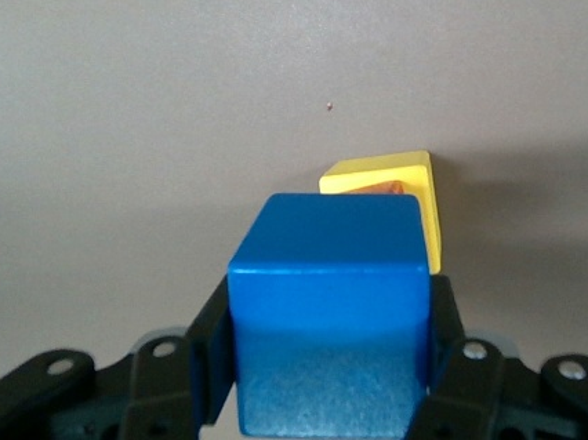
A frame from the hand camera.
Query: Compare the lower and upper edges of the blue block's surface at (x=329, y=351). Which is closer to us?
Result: Upper.
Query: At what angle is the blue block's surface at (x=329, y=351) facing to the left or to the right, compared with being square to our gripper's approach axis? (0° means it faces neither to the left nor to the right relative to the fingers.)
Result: Left by 1 deg.
